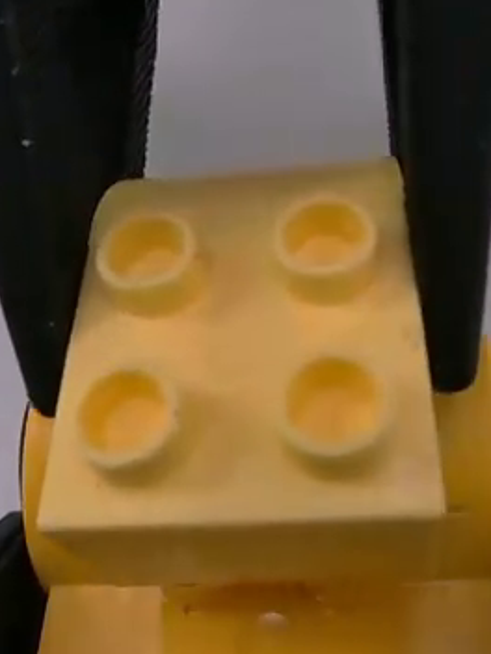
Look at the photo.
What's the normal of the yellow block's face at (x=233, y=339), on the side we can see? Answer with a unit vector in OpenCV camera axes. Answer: (-0.16, -0.46, -0.88)
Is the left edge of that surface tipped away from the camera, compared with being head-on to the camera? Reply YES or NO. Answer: YES
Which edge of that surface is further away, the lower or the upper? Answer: the upper edge
